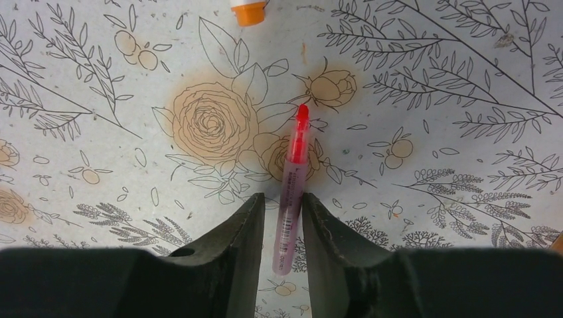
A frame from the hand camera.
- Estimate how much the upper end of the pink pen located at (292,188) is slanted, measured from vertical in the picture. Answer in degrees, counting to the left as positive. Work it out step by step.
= Ends: upper (304,104); lower (280,275)
Result: -8
